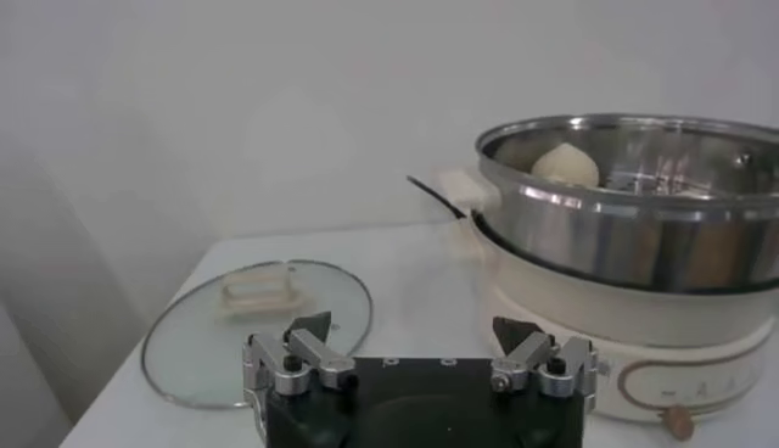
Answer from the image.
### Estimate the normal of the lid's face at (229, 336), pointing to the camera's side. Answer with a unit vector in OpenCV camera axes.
[-0.06, -0.90, -0.44]

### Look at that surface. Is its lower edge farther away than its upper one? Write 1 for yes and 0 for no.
0

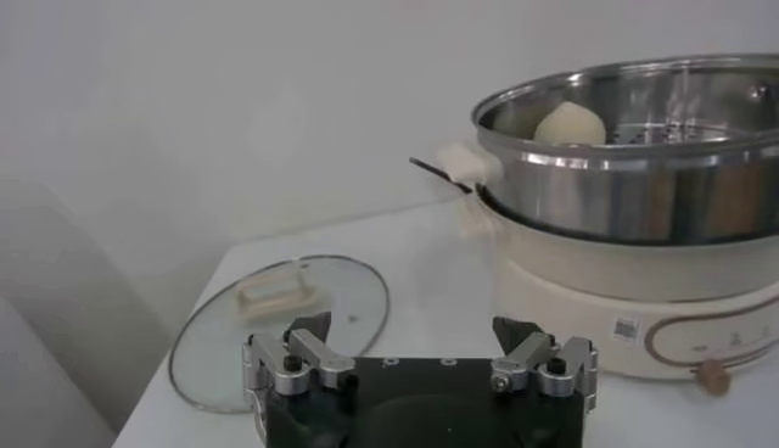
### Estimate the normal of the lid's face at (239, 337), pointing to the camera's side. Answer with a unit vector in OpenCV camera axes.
[-0.19, -0.86, -0.47]

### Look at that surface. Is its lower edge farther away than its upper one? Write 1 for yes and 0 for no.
0

